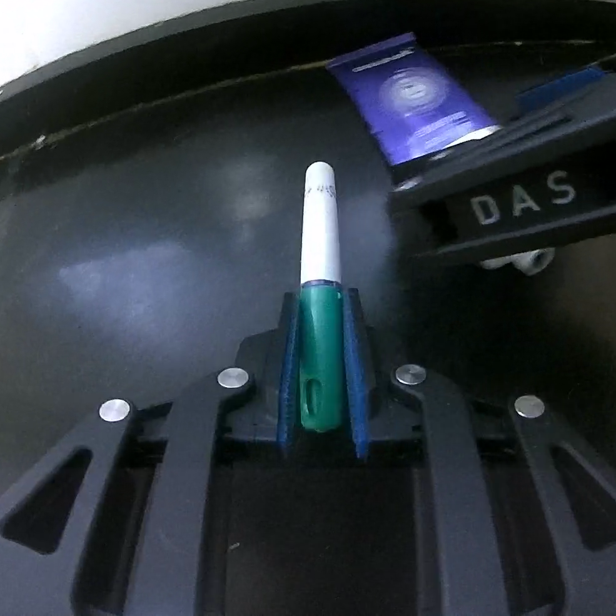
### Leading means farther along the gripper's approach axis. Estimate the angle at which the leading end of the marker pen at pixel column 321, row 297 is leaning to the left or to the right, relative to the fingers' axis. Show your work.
Ends: upper column 318, row 162; lower column 324, row 431
Axis, lower to upper (right, down, forward): [0.00, -0.86, 0.50]
Fingers: [0.01, -0.50, 0.86]
Result: 0°

